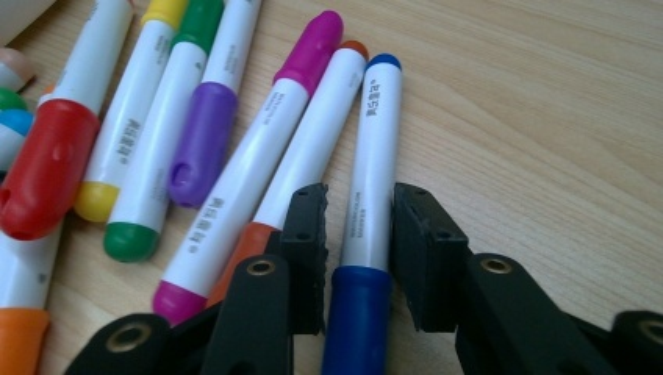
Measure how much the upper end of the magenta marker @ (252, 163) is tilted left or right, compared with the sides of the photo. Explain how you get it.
Ends: upper (335, 13); lower (166, 320)
Result: 29° right

